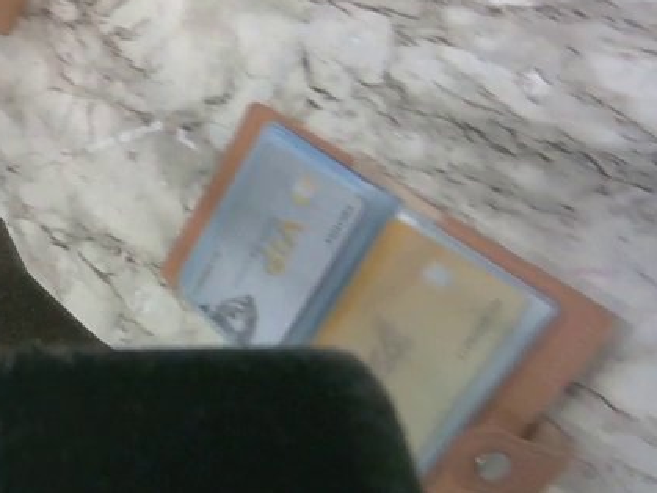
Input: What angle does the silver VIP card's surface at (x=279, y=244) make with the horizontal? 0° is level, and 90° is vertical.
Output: 0°
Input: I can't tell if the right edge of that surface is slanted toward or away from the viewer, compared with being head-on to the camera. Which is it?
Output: toward the viewer
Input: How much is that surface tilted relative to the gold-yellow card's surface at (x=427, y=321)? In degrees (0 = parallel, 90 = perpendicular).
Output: 4°
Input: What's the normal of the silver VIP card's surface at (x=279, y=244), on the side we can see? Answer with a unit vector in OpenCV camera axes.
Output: (-0.49, -0.03, -0.87)
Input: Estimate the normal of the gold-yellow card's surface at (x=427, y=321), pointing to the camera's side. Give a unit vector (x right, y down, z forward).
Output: (-0.53, -0.07, -0.84)
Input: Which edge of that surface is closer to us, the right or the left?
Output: the right edge
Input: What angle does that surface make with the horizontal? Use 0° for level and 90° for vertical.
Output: 4°
